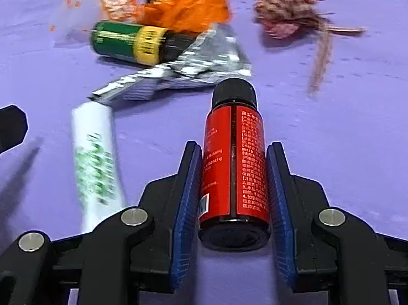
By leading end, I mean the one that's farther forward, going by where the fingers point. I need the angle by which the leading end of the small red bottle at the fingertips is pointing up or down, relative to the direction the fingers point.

Up by 23°.

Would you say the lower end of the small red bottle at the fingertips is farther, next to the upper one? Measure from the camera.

No.

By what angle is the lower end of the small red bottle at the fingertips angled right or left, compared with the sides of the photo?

0°.

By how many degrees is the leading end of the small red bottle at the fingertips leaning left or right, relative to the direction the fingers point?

0°.

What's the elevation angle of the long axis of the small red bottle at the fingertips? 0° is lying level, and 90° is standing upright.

0°.

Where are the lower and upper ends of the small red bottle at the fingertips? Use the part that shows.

<234, 252> and <234, 79>

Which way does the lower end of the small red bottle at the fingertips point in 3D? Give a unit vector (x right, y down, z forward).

[-0.06, 0.78, -0.62]

